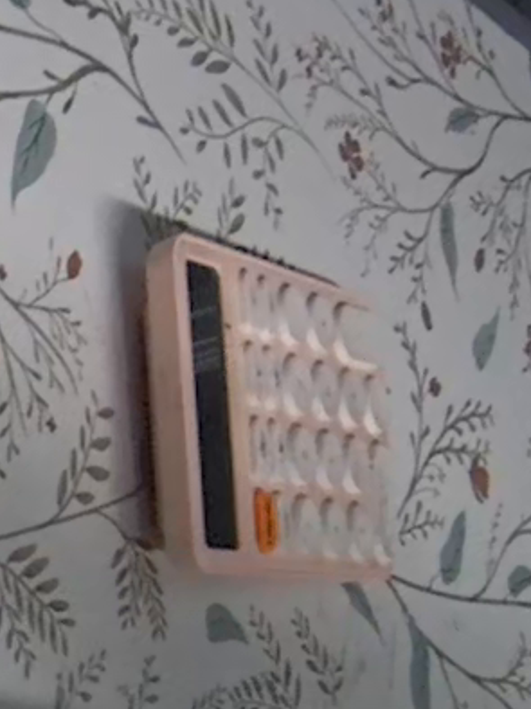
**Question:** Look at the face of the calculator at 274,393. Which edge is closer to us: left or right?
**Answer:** left

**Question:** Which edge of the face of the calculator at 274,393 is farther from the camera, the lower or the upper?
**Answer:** upper

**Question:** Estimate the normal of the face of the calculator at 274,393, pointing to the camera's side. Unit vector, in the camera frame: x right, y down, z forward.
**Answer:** (0.91, -0.20, -0.35)

